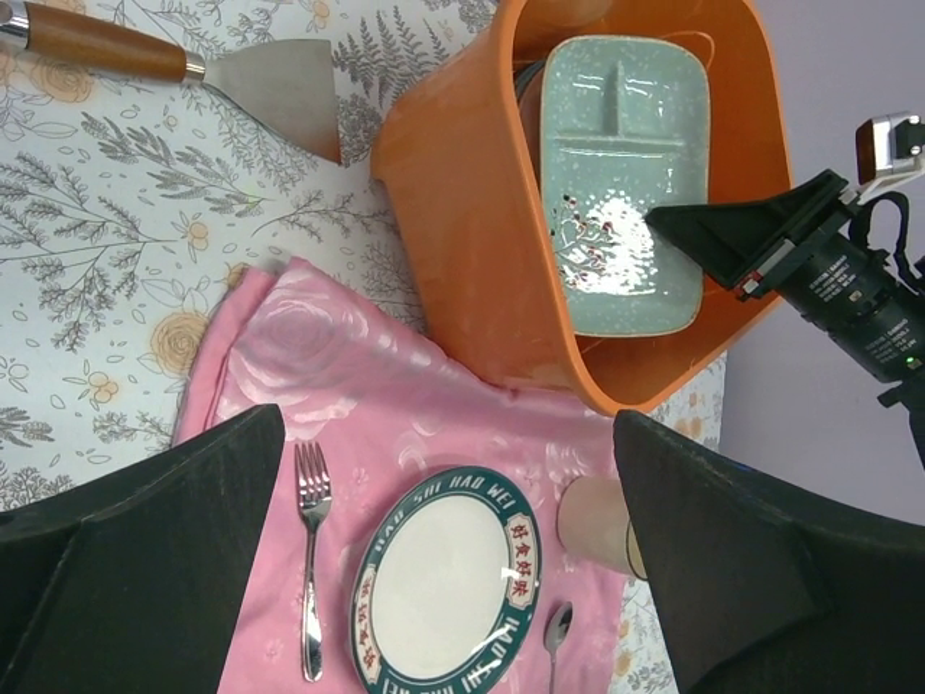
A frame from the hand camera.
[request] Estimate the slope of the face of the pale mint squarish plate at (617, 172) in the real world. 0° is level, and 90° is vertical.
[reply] 29°
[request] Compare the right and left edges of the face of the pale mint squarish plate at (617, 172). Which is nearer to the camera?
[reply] left
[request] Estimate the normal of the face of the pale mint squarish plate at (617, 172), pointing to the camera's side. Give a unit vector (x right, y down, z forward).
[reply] (0.22, 0.15, -0.96)
